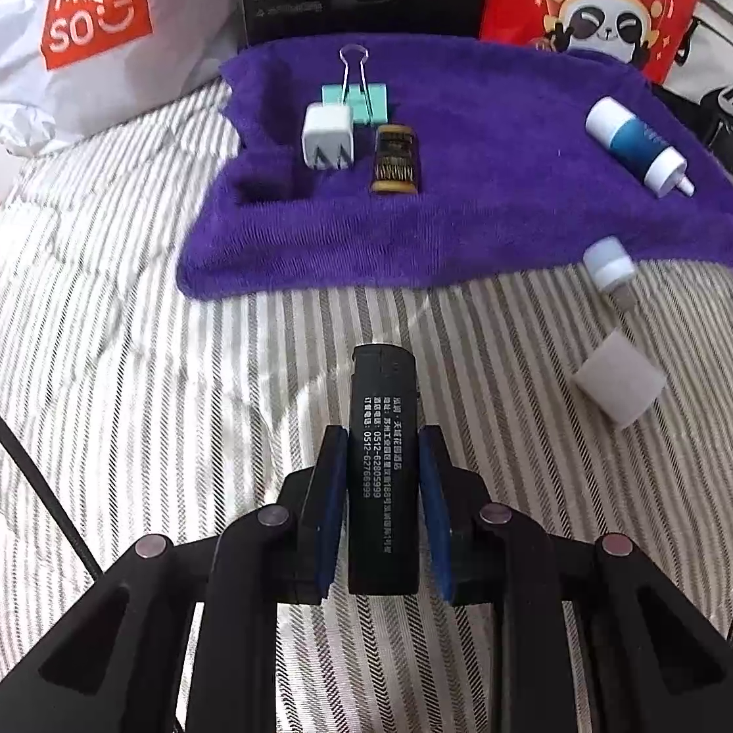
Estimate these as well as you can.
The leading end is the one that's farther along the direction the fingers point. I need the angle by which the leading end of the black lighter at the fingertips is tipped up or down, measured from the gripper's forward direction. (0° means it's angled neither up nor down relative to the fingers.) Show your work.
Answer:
Ends: upper 381,343; lower 383,595
Axis, lower to upper (right, down, forward): (0.01, -0.91, 0.41)
Fingers: (0.02, -0.34, 0.94)
Result: 46 degrees up
